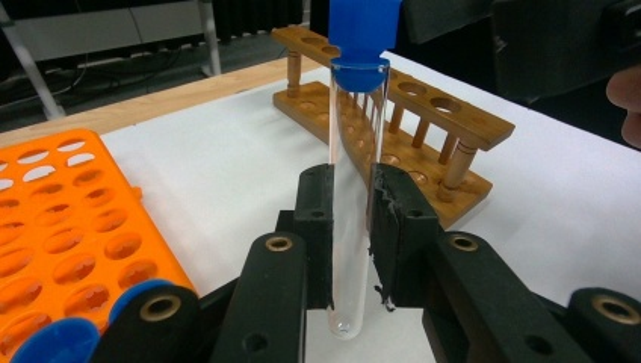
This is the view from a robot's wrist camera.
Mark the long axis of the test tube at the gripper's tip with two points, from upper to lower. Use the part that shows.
358,59 and 348,339
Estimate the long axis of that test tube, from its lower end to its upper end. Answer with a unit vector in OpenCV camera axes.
(-0.02, -0.89, -0.46)
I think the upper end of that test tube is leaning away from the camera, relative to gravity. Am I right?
yes
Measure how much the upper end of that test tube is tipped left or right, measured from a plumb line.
left by 8 degrees
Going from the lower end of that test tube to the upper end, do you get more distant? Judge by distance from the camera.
no
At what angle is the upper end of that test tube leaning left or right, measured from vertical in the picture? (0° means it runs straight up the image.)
right by 2 degrees
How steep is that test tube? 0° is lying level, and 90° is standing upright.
75 degrees
